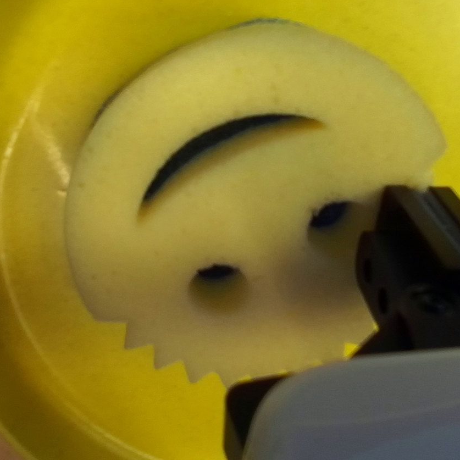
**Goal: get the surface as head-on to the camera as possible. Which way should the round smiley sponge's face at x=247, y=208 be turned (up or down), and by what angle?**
turn it 25° up

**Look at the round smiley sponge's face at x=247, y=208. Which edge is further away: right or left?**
the right edge

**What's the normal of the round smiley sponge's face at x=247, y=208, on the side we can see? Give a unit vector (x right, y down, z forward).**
x=0.13, y=0.45, z=-0.88

